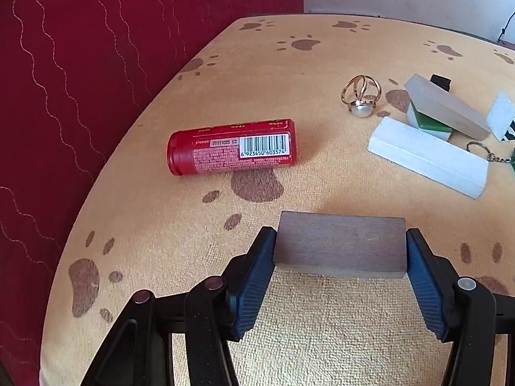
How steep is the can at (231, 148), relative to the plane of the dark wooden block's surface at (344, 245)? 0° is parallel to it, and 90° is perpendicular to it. 7°
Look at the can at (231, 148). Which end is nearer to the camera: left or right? right
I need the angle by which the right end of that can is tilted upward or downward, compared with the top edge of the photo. 7° up
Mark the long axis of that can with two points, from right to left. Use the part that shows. (296, 141) and (166, 156)
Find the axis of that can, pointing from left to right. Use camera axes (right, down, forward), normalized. (0.98, -0.10, -0.15)
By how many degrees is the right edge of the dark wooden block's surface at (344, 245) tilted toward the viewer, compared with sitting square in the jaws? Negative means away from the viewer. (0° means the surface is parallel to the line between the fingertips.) 3
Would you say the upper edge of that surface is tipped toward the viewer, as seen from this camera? no
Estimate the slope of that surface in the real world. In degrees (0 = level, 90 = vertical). 9°
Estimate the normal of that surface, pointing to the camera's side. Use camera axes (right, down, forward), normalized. (-0.30, -0.47, -0.83)
